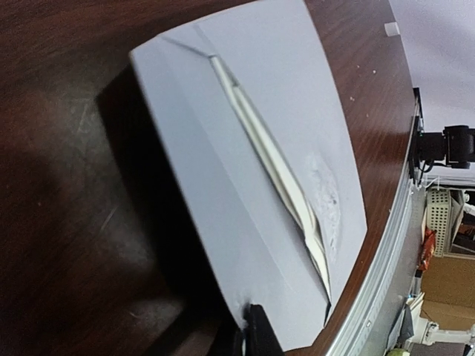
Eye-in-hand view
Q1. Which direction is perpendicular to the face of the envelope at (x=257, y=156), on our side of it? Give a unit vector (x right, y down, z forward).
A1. [0.69, 0.00, -0.73]

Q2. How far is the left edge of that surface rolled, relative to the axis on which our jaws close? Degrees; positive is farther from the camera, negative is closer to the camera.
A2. -45

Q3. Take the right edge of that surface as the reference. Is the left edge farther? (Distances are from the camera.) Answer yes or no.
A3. No

